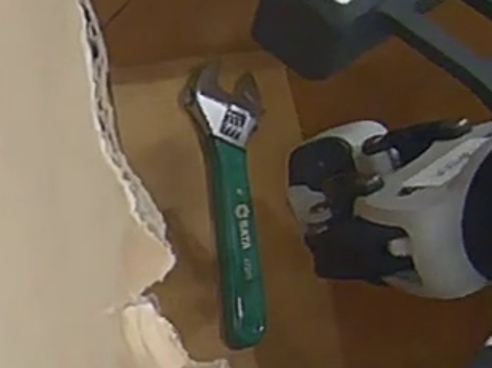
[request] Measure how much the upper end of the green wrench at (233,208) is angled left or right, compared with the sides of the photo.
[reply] 6° left.
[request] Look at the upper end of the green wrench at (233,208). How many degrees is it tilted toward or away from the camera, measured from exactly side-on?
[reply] 0°.
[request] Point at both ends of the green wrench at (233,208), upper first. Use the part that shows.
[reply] (216,61) and (246,347)
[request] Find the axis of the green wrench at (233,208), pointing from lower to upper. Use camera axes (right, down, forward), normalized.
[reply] [-0.17, -0.99, 0.02]
